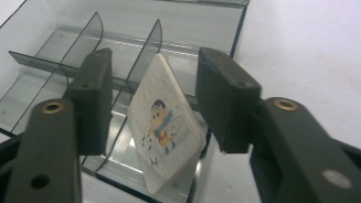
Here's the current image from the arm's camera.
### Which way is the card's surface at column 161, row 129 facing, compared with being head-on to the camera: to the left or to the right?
left

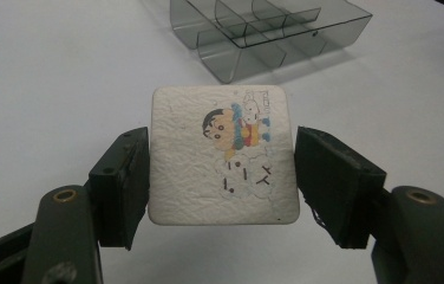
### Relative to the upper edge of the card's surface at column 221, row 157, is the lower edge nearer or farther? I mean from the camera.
nearer

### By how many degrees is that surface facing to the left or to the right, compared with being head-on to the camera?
right by 5 deg

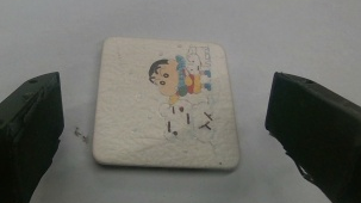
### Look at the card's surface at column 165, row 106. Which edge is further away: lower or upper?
upper

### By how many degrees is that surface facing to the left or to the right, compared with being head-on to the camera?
right by 10 deg

